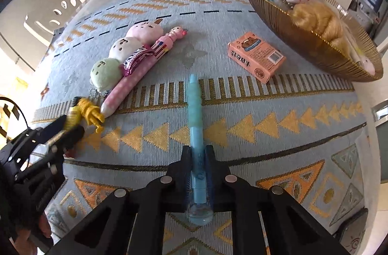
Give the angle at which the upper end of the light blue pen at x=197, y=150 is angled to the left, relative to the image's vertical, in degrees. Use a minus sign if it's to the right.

4

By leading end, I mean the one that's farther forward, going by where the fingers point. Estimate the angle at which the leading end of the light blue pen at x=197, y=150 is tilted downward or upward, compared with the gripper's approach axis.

Upward by 54°

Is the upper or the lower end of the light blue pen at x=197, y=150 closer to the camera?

The lower end

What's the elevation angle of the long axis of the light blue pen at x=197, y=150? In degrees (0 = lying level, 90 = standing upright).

1°

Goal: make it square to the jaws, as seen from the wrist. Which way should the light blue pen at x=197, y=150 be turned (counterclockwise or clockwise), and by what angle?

Turn it clockwise by 5°

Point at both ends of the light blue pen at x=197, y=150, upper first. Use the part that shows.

x=192, y=74 and x=202, y=225

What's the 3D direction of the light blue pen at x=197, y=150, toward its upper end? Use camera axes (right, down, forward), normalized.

x=-0.06, y=-0.96, z=0.26

